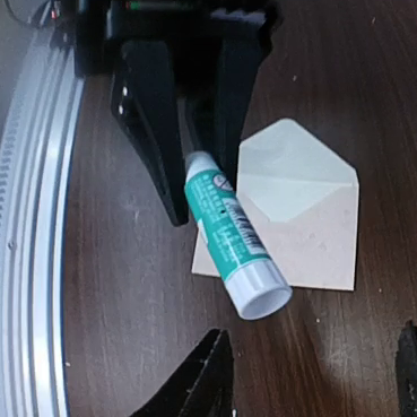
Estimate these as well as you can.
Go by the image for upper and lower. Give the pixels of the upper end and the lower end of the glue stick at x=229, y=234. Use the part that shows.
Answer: x=193, y=152 and x=268, y=315
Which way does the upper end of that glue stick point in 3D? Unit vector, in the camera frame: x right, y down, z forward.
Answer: [-0.29, -0.71, 0.64]
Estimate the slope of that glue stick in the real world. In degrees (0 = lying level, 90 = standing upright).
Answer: 18 degrees
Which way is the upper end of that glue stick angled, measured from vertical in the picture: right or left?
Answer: left
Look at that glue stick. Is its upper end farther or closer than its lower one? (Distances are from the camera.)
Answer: farther
